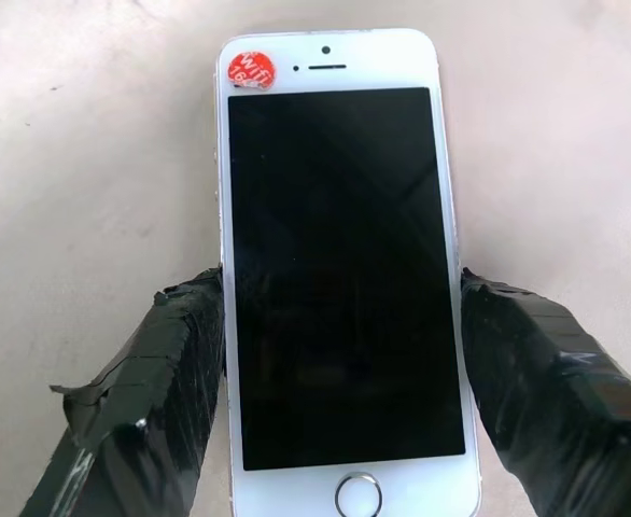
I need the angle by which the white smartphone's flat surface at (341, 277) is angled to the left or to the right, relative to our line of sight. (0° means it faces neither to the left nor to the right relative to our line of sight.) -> to the right by 7°
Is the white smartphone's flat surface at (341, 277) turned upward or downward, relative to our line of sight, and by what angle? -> upward by 7°
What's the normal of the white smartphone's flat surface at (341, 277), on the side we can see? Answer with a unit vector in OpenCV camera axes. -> x=0.05, y=-0.16, z=-0.99
